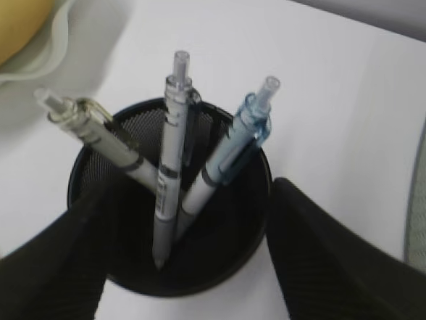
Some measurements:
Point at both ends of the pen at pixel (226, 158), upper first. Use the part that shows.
(281, 81) and (171, 235)
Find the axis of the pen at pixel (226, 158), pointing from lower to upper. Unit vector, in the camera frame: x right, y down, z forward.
(0.37, -0.55, -0.75)
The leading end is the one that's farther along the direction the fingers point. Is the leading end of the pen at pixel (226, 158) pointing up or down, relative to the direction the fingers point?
down
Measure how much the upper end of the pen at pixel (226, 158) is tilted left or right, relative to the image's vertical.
right by 35°
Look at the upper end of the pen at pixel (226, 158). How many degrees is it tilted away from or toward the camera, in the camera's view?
toward the camera by 51°
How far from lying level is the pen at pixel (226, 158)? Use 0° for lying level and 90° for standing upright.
60°
